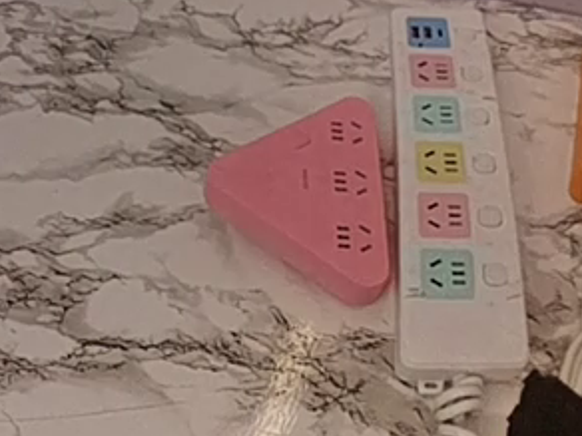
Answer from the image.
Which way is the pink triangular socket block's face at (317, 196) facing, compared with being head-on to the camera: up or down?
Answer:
Up.
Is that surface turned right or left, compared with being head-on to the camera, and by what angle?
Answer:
14° right.
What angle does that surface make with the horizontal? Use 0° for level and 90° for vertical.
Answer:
11°.
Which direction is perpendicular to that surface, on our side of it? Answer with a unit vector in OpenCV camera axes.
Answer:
x=0.17, y=-0.50, z=-0.85
